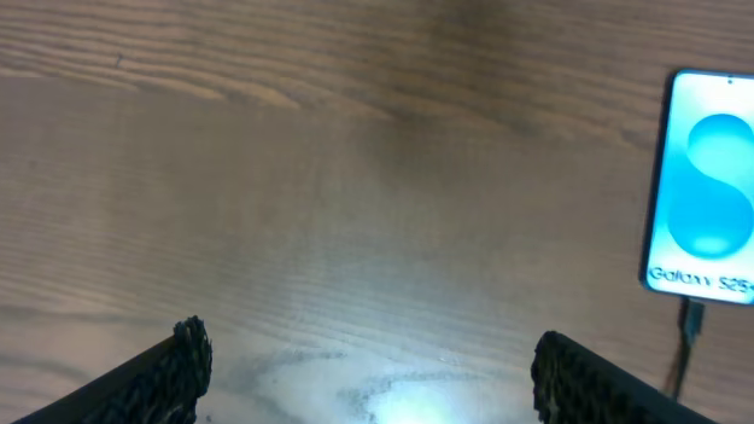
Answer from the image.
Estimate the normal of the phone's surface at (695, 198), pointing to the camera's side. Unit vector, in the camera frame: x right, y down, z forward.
[-0.10, -0.03, -1.00]

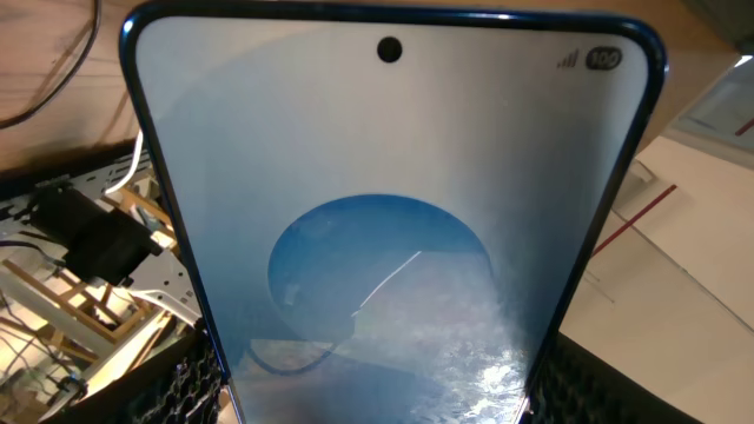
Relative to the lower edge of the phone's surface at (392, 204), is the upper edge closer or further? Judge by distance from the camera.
closer

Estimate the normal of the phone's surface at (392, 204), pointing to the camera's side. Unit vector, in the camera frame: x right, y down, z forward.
[-0.04, 0.49, -0.87]

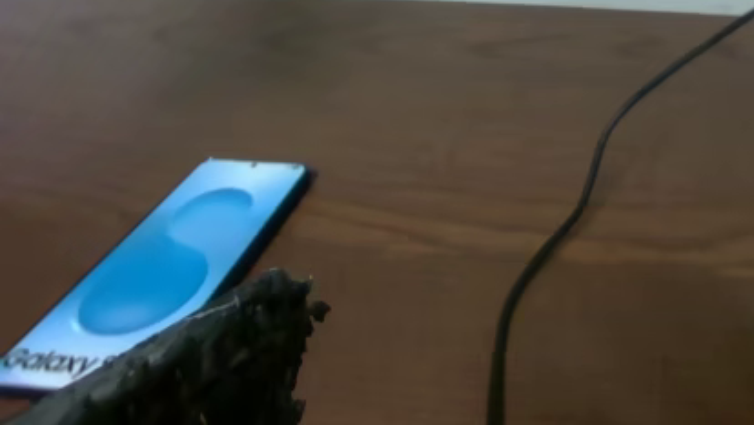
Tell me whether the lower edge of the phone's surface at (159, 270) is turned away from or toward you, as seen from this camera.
toward

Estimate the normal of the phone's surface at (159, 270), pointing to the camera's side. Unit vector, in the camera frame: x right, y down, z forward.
[-0.19, -0.74, -0.65]

